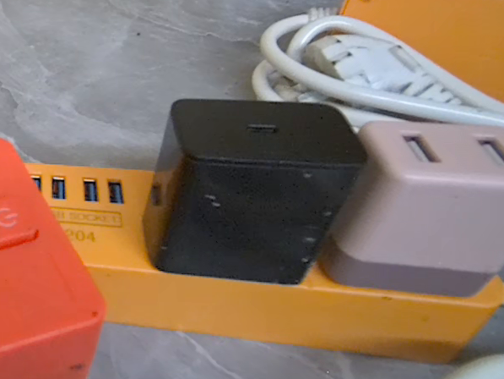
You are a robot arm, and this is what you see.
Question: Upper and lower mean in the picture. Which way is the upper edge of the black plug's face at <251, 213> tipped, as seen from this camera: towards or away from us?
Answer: Towards.

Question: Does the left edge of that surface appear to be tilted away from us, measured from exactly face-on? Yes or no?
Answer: No.

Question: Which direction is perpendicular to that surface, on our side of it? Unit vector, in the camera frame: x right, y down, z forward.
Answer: [0.22, 0.68, -0.70]

